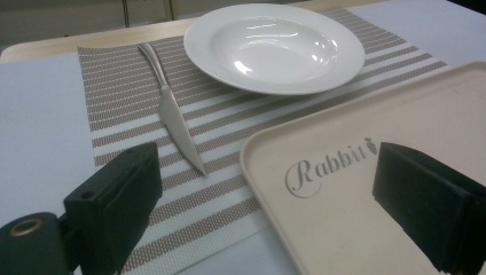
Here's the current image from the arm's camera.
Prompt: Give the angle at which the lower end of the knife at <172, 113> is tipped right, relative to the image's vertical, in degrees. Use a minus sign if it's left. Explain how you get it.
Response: Ends: lower <196, 178>; upper <146, 42>
Result: 20

